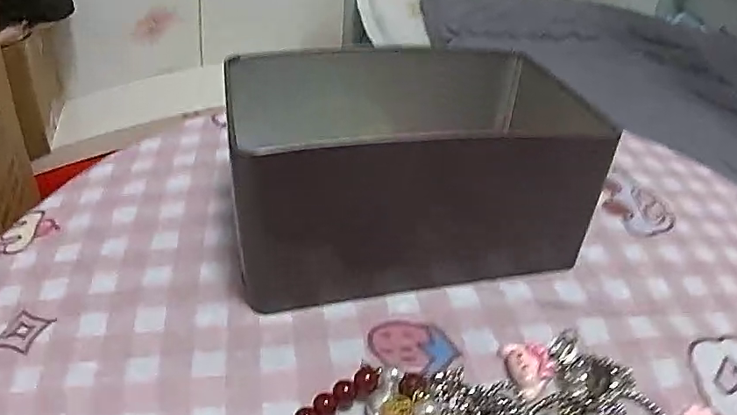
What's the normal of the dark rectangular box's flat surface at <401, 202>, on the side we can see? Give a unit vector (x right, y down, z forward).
(0.26, 0.56, -0.79)
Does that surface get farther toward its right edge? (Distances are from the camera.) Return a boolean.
true
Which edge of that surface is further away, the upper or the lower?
lower
